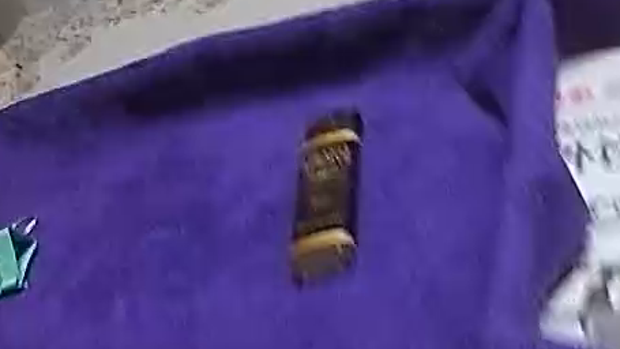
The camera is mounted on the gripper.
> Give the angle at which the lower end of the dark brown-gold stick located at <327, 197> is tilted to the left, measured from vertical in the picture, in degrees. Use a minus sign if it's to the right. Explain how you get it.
Ends: lower <323, 284>; upper <333, 110>
Result: 3
